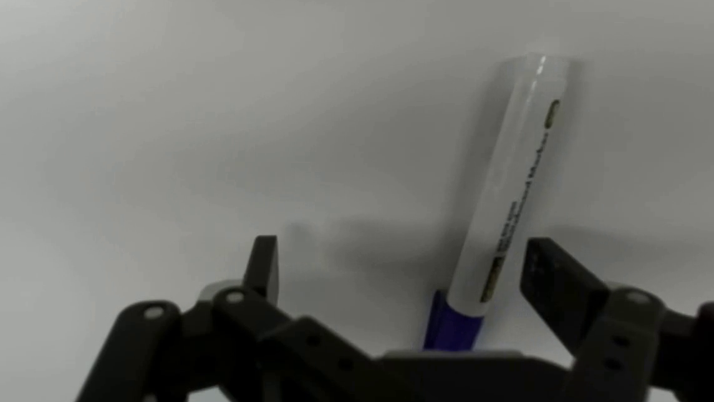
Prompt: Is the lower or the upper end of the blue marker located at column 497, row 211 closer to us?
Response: the upper end

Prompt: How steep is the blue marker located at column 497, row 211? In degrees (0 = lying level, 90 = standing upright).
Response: 3°

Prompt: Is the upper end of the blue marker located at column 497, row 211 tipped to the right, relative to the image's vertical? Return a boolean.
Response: true

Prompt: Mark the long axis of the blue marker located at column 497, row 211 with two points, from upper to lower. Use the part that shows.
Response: column 552, row 56 and column 445, row 357

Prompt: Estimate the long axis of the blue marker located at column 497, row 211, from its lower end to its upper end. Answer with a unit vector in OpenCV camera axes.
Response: [0.21, -0.92, -0.34]

